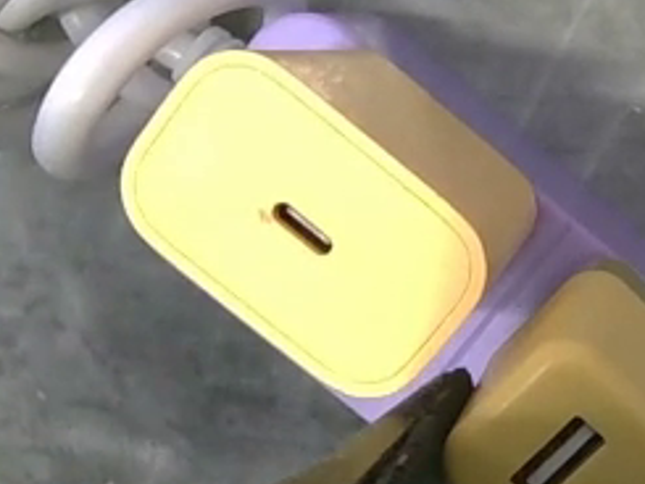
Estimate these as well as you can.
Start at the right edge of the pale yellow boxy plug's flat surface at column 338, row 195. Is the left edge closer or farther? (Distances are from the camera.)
farther

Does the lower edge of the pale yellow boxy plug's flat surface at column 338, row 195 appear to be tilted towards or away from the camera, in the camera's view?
away

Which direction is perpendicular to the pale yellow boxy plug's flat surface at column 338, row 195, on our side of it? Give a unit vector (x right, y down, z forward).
x=-0.36, y=0.21, z=-0.91

